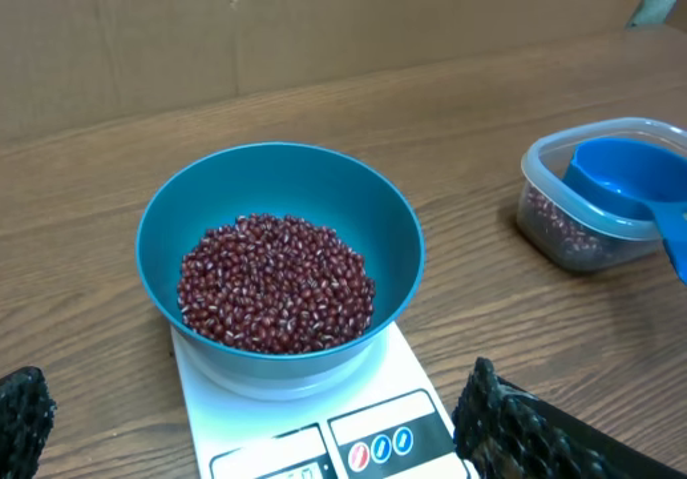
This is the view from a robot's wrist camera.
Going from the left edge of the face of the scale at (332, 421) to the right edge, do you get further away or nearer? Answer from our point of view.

Further away.

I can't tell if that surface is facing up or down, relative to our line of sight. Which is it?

Up.

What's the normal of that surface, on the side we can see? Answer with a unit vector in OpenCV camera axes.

(0.17, -0.62, -0.77)

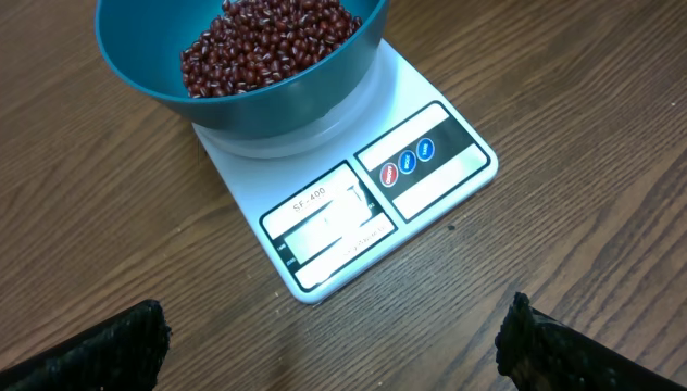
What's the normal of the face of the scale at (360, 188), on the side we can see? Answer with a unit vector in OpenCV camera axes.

(-0.09, -0.30, -0.95)

